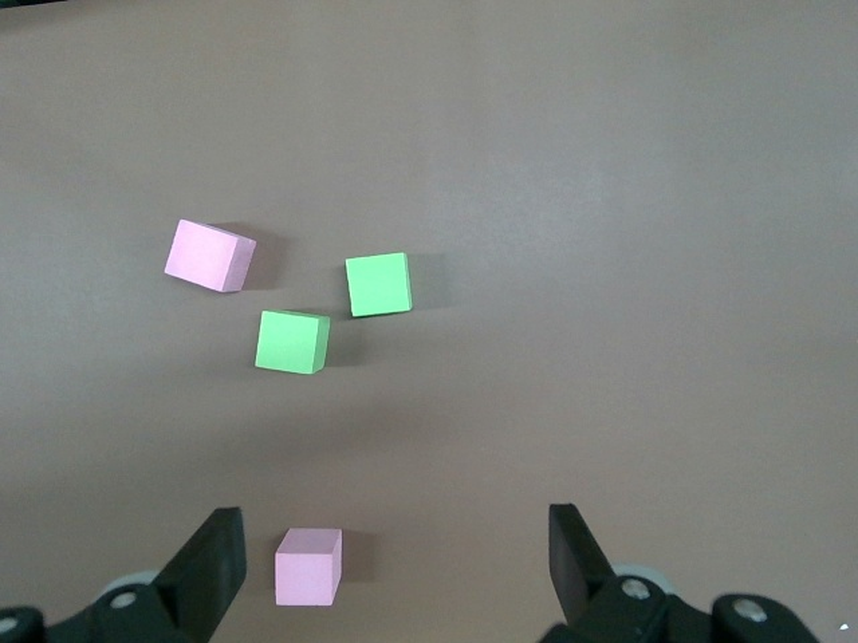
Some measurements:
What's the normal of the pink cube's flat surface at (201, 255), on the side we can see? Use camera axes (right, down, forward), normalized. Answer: (0.00, 0.09, -1.00)
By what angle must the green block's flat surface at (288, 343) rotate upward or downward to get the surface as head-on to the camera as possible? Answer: turn it upward by 7°
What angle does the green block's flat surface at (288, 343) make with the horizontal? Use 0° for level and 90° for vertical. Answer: 1°
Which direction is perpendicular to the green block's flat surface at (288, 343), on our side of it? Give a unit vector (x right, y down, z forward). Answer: (-0.03, 0.07, -1.00)
